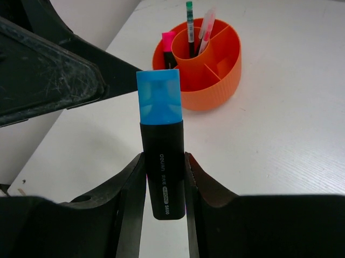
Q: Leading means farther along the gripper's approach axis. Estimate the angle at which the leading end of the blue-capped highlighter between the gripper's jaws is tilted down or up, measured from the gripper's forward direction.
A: 57° up.
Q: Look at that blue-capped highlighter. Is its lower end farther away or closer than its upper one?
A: Farther away.
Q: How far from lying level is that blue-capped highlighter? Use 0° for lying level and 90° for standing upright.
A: 35°.
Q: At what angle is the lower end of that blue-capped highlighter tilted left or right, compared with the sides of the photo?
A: 3° right.
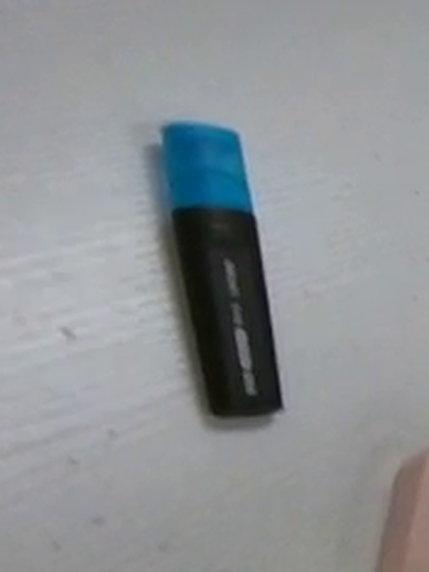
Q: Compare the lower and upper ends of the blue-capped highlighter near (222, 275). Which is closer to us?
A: Lower.
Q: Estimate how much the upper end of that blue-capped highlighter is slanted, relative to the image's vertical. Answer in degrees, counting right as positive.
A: -10
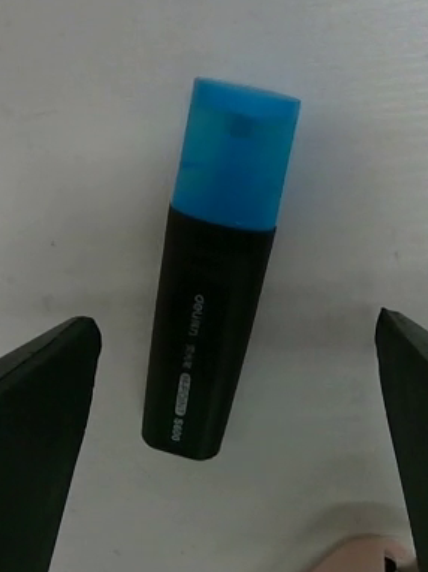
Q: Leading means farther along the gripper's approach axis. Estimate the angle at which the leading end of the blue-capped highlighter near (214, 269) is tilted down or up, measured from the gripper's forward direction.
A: 61° up.
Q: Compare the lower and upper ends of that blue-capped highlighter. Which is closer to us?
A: Upper.
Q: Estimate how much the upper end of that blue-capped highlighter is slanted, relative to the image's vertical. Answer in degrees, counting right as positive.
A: 10
